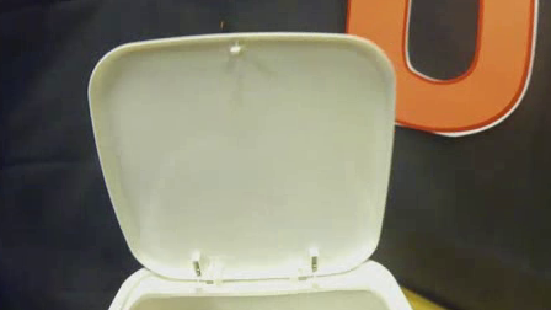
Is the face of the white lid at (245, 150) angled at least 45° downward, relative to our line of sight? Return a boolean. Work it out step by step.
Normal (right, down, forward): (0.03, 0.38, -0.93)
Result: False

